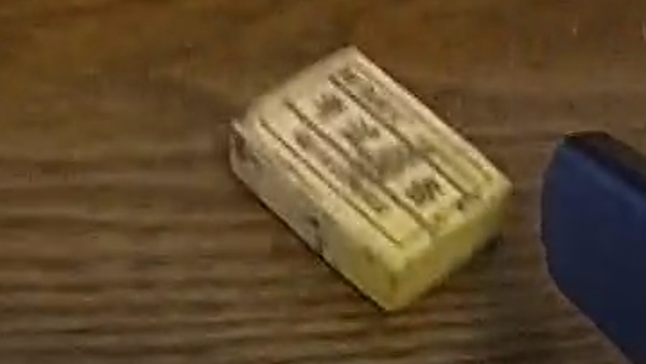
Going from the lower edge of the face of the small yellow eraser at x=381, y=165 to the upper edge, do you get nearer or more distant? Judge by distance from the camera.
more distant
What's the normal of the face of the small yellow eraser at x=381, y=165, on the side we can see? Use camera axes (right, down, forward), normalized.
[0.07, -0.60, -0.80]
